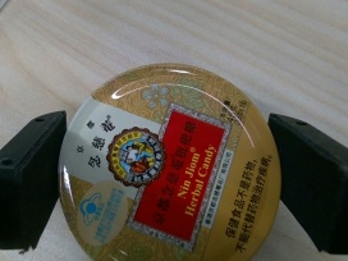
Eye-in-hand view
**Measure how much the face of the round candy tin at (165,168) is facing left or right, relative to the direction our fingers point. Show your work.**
Normal (right, down, forward): [0.15, -0.10, -0.98]
Fingers: [-0.13, -0.38, 0.91]
Result: 1 degree right.

